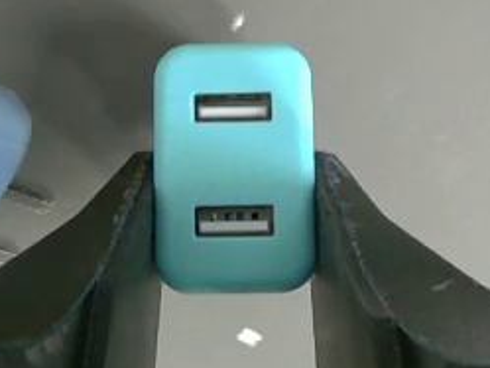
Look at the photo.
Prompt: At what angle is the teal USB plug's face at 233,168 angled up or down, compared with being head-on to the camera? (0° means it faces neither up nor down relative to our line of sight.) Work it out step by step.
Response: Normal (right, down, forward): [0.03, 0.01, -1.00]
Result: 0 degrees.

